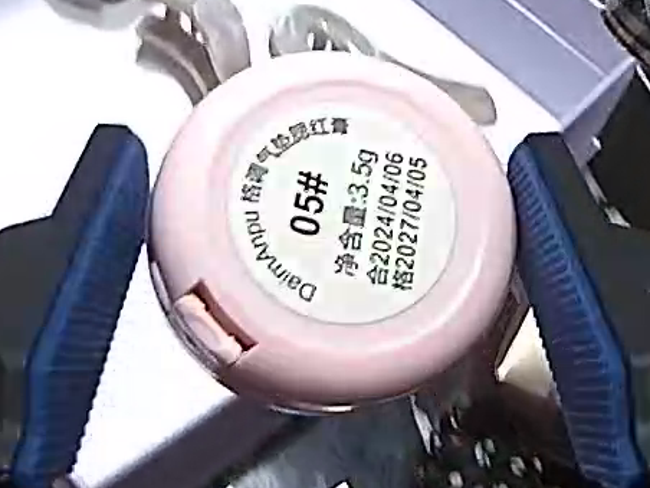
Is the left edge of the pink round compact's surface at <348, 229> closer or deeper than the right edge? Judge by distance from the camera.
Closer.

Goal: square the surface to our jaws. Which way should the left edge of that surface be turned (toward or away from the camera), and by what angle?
Turn it away from the camera by 9 degrees.

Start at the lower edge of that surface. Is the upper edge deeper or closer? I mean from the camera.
Deeper.

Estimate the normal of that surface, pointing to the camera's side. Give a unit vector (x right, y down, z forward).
(0.18, -0.25, -0.95)

